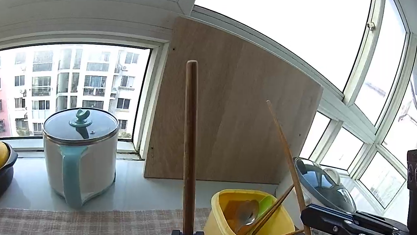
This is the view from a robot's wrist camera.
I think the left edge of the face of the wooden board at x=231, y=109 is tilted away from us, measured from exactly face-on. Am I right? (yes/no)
no
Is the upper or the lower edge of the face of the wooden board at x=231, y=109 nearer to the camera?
the upper edge
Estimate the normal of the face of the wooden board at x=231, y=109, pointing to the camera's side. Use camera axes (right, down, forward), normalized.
(0.40, 0.26, -0.88)
